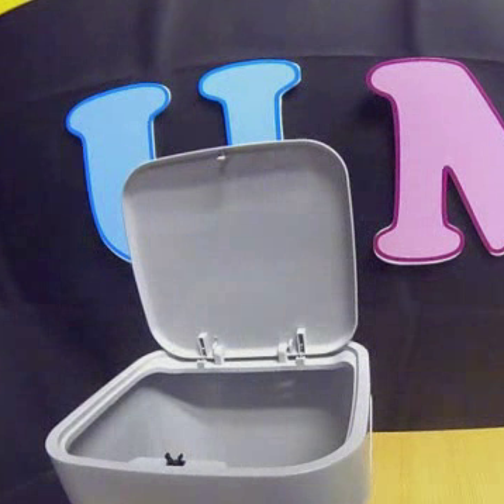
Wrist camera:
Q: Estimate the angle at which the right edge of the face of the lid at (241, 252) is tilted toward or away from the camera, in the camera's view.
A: toward the camera by 12°
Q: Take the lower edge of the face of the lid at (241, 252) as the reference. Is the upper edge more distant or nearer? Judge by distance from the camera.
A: nearer
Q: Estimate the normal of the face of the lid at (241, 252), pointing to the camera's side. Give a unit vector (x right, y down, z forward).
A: x=-0.19, y=0.22, z=-0.96
